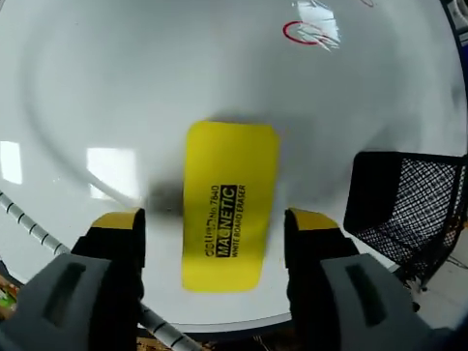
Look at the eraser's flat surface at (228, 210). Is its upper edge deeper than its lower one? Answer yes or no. No
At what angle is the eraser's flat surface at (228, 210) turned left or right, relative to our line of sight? 10 deg right
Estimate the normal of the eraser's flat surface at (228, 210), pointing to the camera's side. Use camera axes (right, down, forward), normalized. [0.18, 0.20, -0.96]
